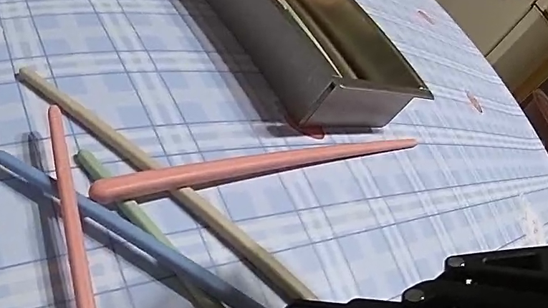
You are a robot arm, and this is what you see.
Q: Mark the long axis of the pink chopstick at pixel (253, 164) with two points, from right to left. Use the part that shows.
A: (417, 144) and (89, 195)
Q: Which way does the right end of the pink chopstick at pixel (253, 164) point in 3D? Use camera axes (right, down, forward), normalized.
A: x=0.70, y=-0.11, z=0.70
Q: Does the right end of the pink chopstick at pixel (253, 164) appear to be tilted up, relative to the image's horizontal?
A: Yes.
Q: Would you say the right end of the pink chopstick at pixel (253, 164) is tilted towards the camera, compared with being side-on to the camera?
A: No.
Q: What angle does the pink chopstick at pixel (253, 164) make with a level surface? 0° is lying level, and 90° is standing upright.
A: 2°.
